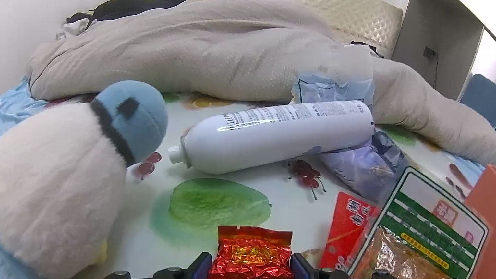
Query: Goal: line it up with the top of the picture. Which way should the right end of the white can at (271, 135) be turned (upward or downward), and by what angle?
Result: Turn it 10 degrees downward.
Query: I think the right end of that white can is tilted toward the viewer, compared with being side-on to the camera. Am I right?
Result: No.
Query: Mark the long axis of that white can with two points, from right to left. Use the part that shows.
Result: (373, 120) and (170, 158)
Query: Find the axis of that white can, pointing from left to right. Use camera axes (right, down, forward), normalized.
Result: x=0.95, y=-0.19, z=0.25
